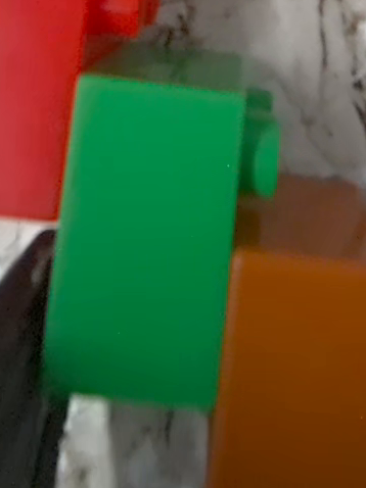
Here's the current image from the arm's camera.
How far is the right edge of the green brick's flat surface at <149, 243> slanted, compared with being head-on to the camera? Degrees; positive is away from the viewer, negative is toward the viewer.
-8
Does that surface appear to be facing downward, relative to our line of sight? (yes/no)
Yes.
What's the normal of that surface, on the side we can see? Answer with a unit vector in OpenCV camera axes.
(-0.08, 0.33, -0.94)
